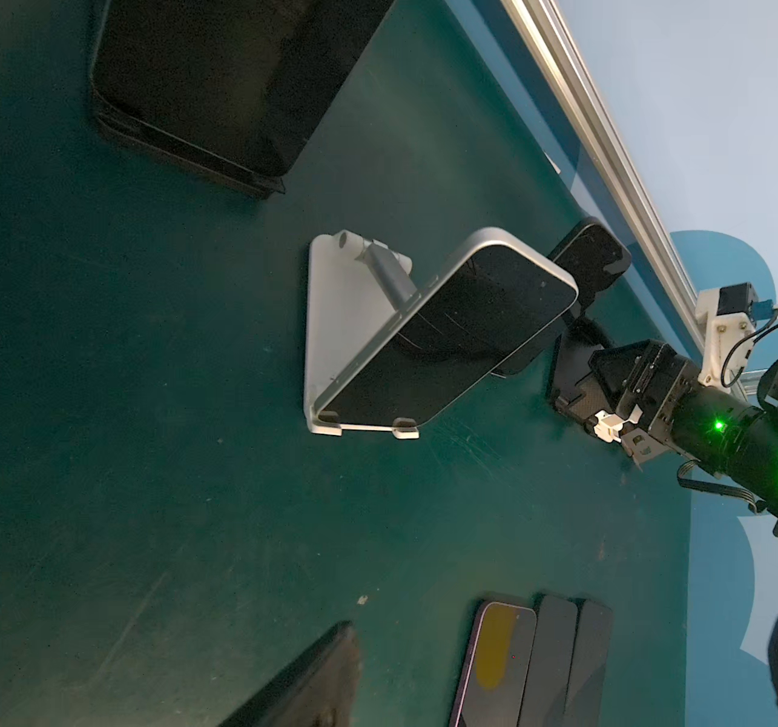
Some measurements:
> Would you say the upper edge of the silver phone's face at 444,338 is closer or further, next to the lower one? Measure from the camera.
closer
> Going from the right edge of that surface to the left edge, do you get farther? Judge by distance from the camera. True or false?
false
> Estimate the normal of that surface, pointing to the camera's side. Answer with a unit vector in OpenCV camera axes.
[0.13, 0.83, -0.54]
